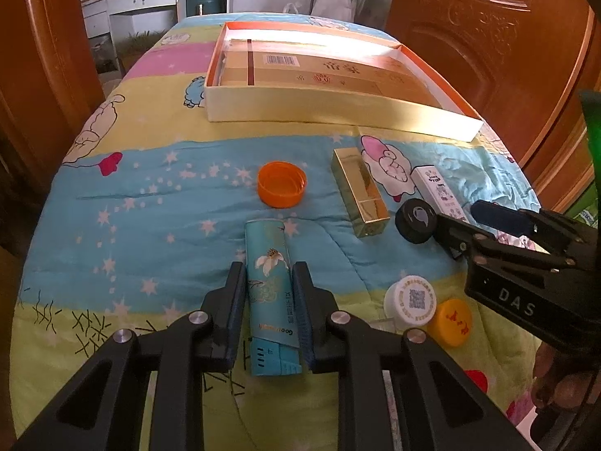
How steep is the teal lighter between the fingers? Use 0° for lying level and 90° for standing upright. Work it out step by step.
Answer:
Ends: lower (x=277, y=376); upper (x=262, y=220)
Axis, upper to lower (right, down, forward): [0.16, 0.86, -0.49]
Up: [0.17, -0.50, -0.85]
Result: 1 deg.
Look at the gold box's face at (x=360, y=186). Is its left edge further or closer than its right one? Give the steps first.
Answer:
Normal (right, down, forward): [0.08, -0.49, -0.87]
Result: Closer.
